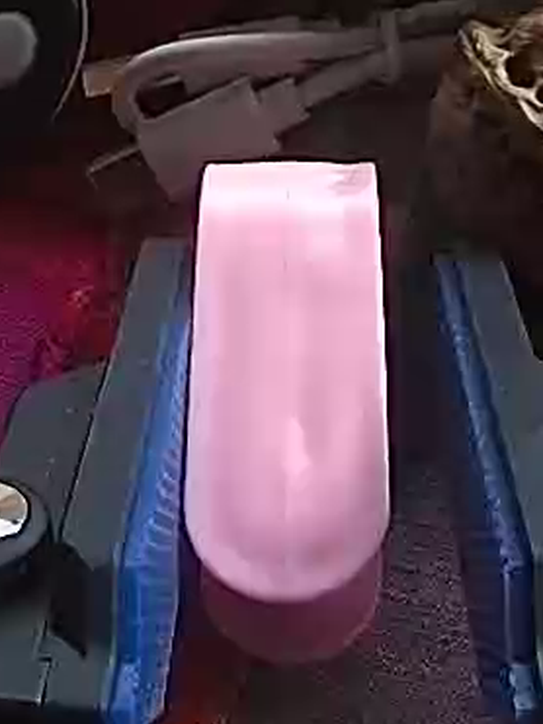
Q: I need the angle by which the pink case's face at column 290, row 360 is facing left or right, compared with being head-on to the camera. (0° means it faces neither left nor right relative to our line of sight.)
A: 7 degrees left
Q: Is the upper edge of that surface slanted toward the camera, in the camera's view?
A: no
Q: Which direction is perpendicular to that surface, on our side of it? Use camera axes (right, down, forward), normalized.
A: x=-0.12, y=-0.40, z=-0.91
